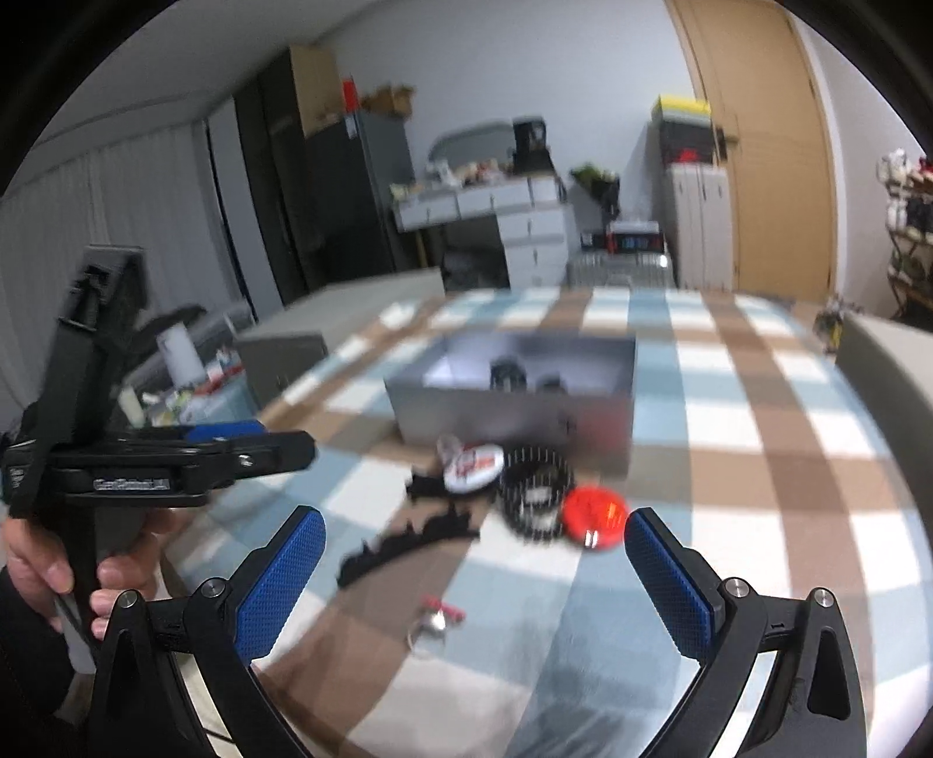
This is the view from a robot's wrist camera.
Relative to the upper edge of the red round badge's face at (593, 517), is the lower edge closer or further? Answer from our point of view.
closer

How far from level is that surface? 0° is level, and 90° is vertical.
16 degrees

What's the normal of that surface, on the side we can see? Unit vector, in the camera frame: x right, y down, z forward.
[0.06, -0.83, -0.55]

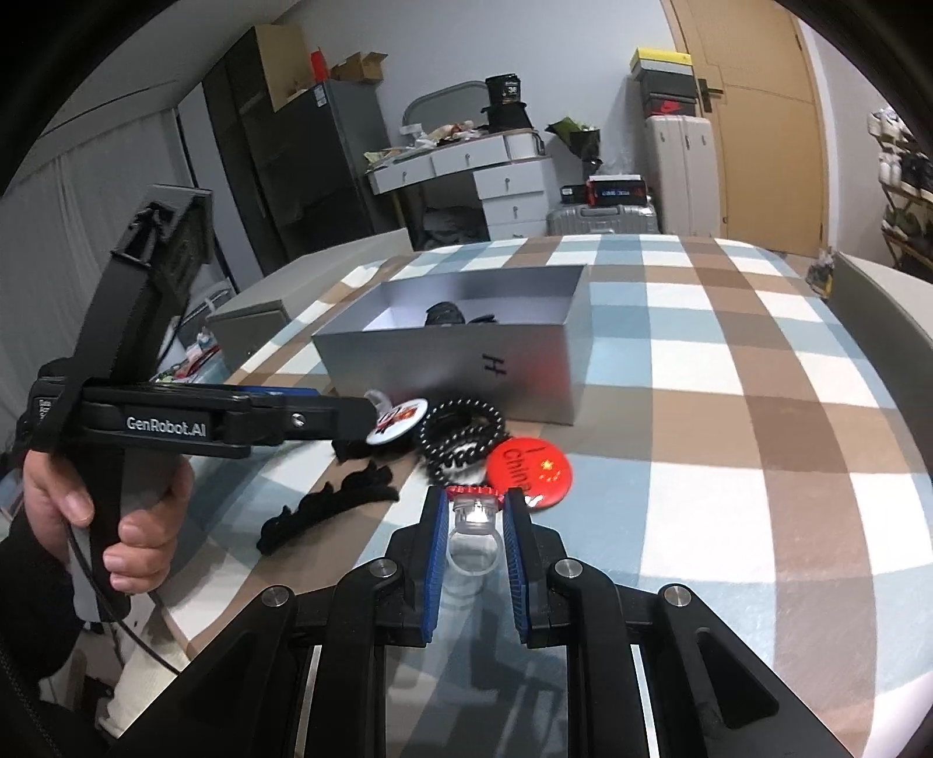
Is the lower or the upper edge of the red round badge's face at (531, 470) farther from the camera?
upper

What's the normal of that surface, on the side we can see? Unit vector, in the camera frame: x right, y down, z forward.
[0.05, -0.77, -0.64]

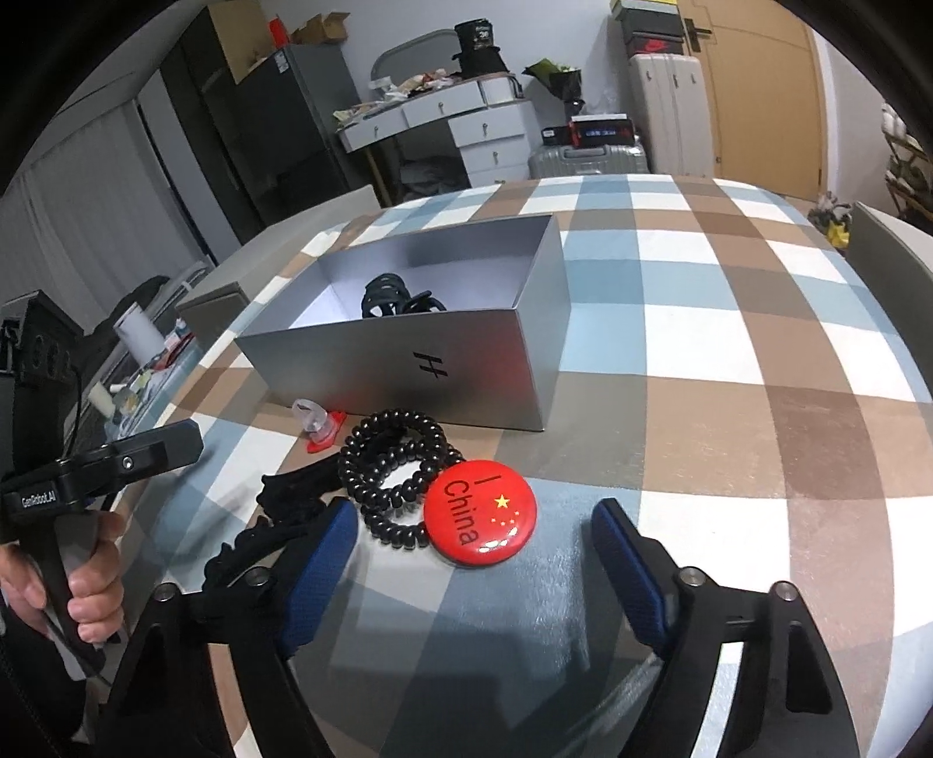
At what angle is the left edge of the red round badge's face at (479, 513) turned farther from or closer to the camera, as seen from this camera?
0 degrees

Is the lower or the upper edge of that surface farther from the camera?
upper

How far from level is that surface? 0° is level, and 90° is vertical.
16 degrees

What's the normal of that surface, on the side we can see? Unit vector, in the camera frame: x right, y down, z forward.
[-0.02, -0.66, -0.75]

